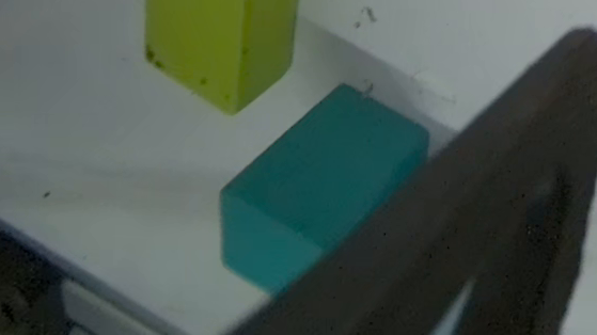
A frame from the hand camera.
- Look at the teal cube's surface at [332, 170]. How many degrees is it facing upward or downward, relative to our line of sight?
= 32° up.
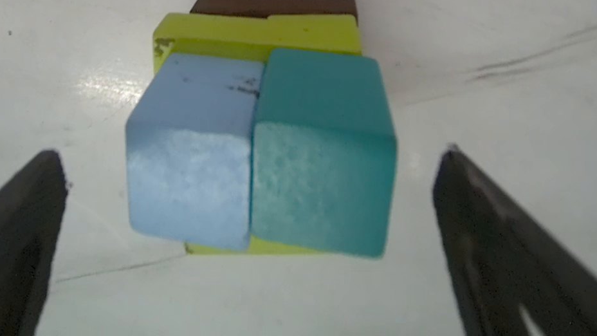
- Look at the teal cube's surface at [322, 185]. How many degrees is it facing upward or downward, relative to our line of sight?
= 41° down.
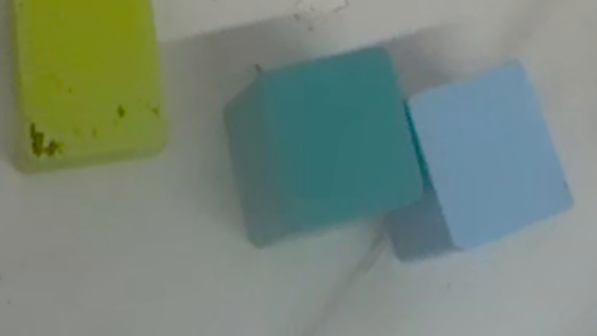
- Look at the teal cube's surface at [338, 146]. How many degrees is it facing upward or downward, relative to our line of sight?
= 10° up.
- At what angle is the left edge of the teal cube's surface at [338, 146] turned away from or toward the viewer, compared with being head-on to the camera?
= 18° toward.
